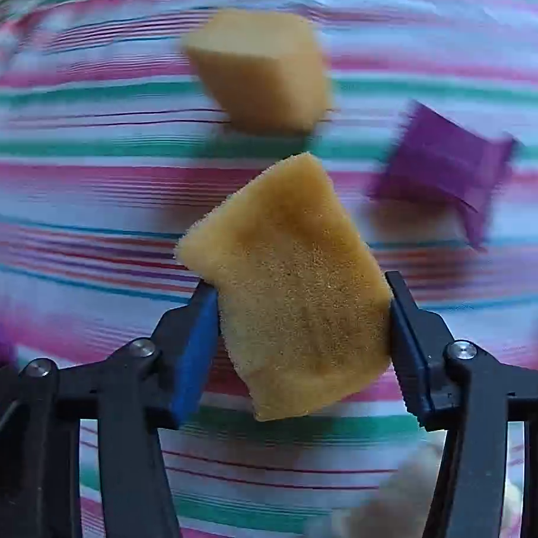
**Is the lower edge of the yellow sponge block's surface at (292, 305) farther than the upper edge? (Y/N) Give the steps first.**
Normal (right, down, forward): [-0.13, 0.10, -0.99]
Result: Y

